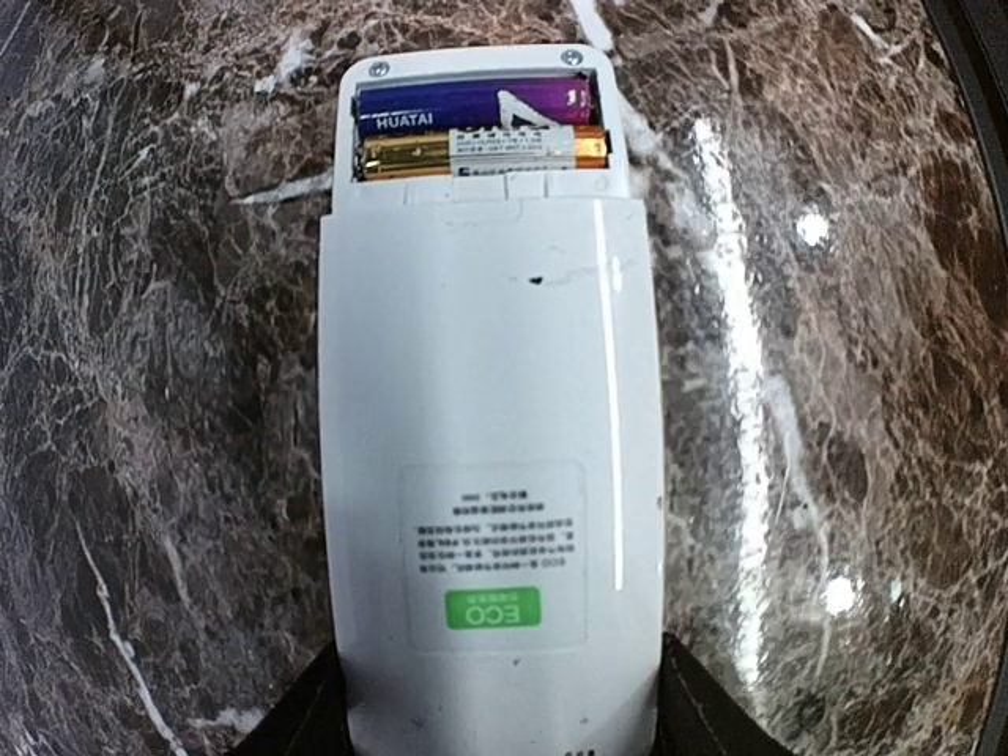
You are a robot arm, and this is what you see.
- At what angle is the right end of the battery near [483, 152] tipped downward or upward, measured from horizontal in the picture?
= 4° upward
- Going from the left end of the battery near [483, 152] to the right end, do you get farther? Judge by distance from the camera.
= No
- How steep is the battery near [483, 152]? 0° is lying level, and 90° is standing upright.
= 1°
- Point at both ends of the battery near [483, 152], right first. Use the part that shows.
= [607, 148] and [360, 164]
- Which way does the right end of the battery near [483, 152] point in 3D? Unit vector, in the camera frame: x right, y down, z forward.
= [0.99, -0.01, -0.12]
